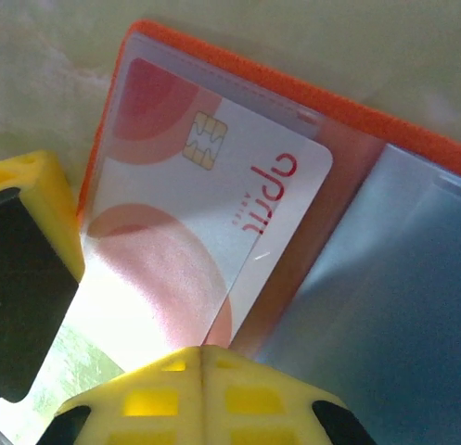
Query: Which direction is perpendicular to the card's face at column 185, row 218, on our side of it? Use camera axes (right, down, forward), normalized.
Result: x=-0.43, y=0.23, z=-0.87
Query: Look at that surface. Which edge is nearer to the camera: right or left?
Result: the right edge
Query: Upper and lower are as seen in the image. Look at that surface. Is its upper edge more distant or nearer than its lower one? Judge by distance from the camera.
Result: nearer
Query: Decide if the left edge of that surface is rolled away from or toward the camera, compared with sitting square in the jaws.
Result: away from the camera
